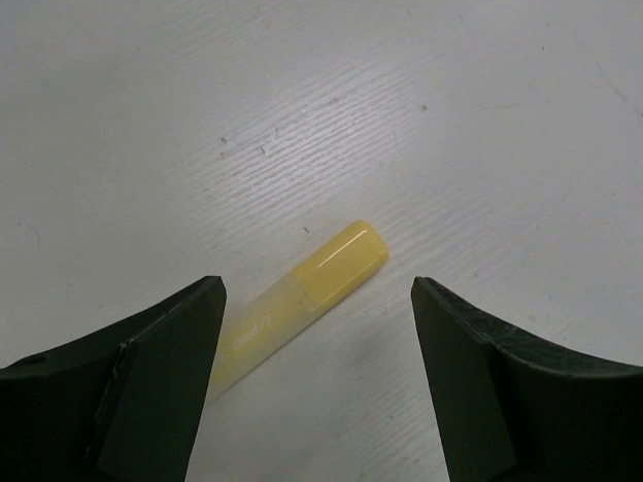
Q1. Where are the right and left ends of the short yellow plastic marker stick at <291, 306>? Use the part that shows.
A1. <377, 231> and <197, 387>

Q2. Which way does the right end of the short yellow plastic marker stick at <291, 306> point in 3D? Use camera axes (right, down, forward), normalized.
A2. (0.76, -0.65, 0.05)

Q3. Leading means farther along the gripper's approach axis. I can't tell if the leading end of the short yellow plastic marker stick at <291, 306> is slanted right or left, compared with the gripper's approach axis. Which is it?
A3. Right

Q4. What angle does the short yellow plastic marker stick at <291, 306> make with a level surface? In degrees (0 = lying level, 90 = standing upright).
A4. 4 deg

